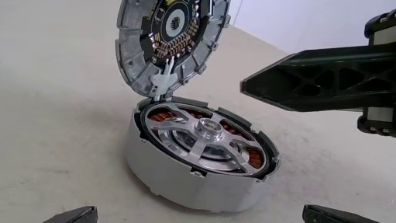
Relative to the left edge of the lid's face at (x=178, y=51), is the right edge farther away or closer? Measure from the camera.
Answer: farther away
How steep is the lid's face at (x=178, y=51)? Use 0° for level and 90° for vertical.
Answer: 84 degrees
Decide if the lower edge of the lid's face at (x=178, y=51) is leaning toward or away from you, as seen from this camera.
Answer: away
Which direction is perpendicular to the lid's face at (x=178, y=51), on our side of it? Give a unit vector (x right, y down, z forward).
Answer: [0.76, 0.38, -0.54]
